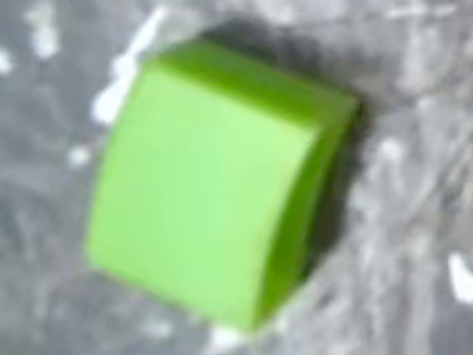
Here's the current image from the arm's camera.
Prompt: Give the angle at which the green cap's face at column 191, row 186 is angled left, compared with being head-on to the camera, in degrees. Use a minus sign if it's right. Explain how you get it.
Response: Normal (right, down, forward): (-0.48, 0.29, -0.82)
Result: 32

